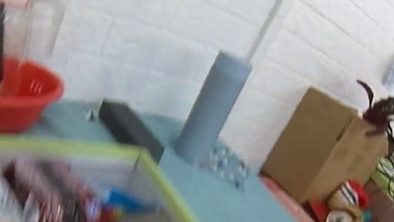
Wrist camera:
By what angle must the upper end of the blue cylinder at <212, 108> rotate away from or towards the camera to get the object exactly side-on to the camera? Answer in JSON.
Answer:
{"turn": "away", "degrees": 14}
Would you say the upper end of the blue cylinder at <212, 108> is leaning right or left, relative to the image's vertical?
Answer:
Right
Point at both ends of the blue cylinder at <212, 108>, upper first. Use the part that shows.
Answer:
<236, 56> and <188, 161>
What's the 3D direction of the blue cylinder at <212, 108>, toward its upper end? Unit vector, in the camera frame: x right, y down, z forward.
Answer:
(0.39, -0.89, -0.25)
